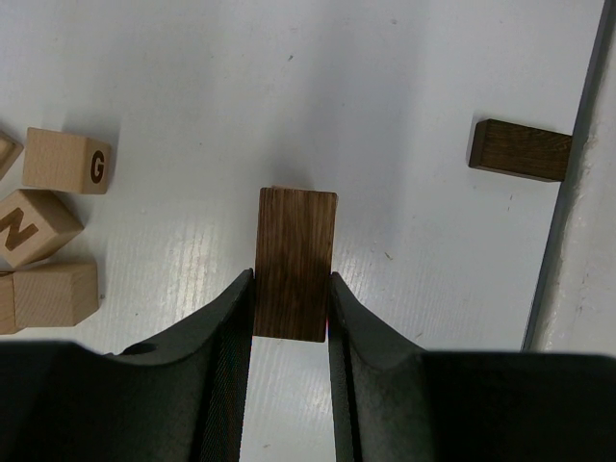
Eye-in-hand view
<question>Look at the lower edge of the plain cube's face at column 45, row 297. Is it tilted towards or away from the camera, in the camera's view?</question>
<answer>Away</answer>
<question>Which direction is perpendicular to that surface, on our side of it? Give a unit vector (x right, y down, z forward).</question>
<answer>(0.13, 0.10, -0.99)</answer>
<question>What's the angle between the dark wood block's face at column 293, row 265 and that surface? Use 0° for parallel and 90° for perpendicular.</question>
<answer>7°</answer>
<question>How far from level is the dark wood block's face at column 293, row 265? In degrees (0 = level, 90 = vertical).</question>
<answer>5°</answer>
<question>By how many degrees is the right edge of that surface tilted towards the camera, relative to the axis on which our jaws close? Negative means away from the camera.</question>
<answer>-2</answer>
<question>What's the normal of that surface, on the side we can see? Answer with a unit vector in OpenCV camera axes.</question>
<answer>(0.03, 0.05, -1.00)</answer>
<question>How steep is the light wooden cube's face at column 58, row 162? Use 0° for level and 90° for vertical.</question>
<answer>1°</answer>
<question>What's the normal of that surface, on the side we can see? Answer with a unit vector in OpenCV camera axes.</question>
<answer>(0.11, 0.10, -0.99)</answer>
